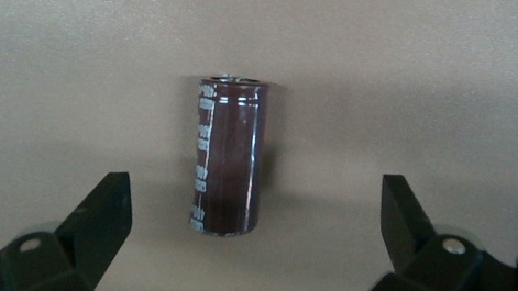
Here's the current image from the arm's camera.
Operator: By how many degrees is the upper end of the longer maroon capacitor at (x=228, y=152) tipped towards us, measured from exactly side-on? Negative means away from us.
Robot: 15
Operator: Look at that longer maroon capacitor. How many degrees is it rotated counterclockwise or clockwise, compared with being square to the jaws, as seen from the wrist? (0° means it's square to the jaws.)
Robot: 5° clockwise
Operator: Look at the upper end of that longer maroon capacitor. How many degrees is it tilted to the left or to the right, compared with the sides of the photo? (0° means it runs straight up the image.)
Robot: 4° to the right
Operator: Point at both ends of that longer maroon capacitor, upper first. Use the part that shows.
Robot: (x=234, y=75) and (x=222, y=235)
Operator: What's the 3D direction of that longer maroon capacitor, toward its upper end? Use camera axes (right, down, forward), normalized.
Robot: x=0.07, y=-0.97, z=-0.23
